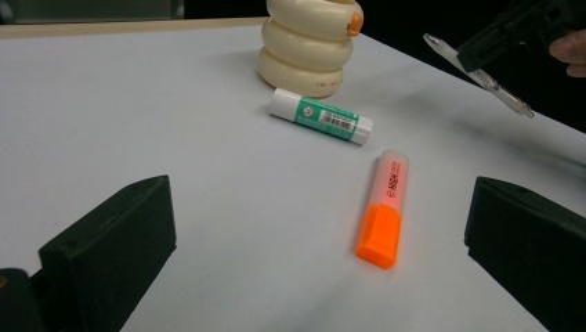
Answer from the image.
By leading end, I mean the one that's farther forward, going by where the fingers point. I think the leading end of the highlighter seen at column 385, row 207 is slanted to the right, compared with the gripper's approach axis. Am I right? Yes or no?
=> Yes.
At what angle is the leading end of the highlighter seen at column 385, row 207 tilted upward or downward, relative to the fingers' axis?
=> Upward by 19°.
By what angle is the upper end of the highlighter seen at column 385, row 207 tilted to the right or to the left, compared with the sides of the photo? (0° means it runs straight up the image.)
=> To the right by 11°.
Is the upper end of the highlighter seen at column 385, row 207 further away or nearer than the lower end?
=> Further away.
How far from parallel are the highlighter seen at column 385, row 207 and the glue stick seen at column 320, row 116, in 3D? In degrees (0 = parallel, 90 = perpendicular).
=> 84°.
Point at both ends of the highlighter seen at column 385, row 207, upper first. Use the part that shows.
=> column 397, row 151 and column 373, row 266
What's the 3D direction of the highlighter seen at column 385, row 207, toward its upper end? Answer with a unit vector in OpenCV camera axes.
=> x=0.36, y=-0.55, z=0.75
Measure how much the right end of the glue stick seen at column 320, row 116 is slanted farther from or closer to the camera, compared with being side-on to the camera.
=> Closer to the camera by 2°.
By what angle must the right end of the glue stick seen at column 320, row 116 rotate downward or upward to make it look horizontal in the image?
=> Turn it upward by 18°.
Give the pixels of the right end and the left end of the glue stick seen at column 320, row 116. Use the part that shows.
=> column 370, row 132 and column 271, row 100
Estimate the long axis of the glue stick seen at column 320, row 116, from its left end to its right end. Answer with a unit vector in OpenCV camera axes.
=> x=0.94, y=0.32, z=-0.07
